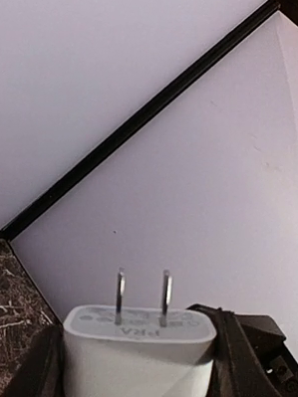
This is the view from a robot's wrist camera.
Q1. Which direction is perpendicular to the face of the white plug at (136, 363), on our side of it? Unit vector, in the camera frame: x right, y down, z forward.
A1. (0.08, 0.03, -1.00)

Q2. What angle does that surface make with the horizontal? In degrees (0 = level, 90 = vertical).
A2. 81°

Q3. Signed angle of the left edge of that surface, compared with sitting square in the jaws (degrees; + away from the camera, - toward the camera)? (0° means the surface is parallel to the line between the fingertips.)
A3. 1

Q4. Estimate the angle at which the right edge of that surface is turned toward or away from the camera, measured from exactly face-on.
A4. 3° away from the camera

